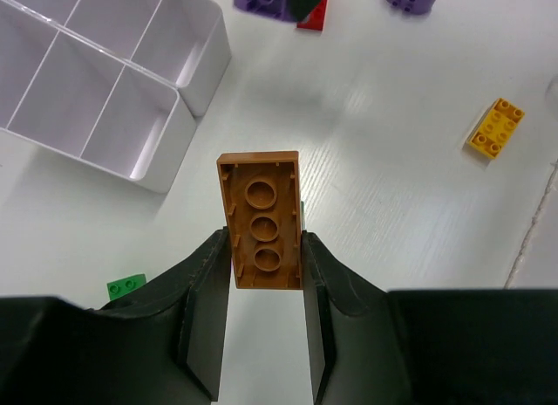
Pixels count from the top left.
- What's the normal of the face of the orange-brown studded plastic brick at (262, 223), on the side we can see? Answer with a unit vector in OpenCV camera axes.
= [-0.12, 0.40, -0.91]
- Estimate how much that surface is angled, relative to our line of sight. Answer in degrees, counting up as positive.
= -27
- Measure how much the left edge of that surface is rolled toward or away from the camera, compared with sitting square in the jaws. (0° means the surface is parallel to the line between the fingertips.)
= Away by 7°
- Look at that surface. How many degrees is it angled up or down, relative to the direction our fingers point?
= Up by 28°
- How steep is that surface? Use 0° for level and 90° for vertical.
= 33°
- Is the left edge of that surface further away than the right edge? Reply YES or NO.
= YES
